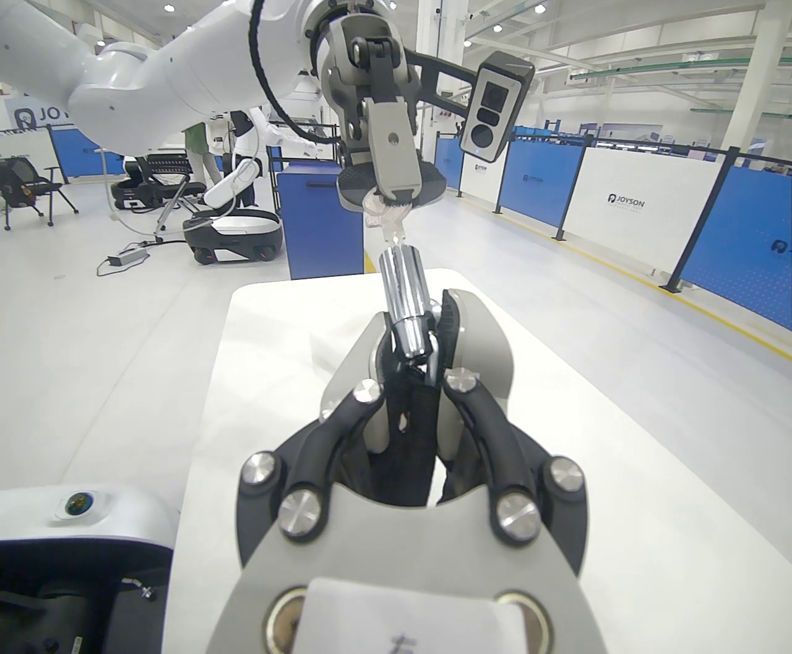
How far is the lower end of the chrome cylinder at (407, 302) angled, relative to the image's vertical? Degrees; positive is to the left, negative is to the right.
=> -10
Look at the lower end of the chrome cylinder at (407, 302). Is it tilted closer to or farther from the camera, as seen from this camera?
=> closer
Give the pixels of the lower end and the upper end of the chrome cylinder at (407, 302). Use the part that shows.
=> (417, 359) and (396, 245)
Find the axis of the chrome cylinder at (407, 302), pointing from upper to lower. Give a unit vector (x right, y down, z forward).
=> [0.15, 0.93, -0.32]
